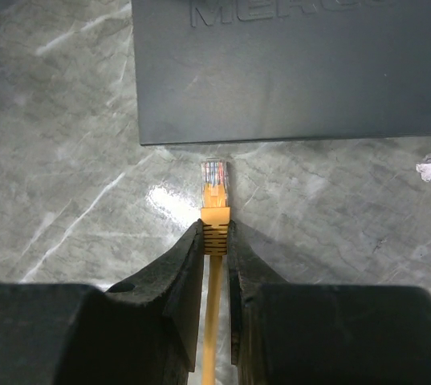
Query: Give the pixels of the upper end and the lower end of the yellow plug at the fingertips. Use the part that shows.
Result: (218, 160) and (209, 384)
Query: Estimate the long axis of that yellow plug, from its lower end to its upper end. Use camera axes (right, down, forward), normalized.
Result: x=0.04, y=-0.99, z=-0.10
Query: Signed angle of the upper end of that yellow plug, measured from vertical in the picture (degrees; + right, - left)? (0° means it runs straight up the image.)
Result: 2
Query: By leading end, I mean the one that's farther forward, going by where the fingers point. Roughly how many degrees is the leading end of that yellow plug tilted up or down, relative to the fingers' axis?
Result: up by 45 degrees
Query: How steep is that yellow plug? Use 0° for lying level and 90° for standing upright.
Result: 2 degrees
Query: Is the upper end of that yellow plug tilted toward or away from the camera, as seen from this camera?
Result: toward the camera
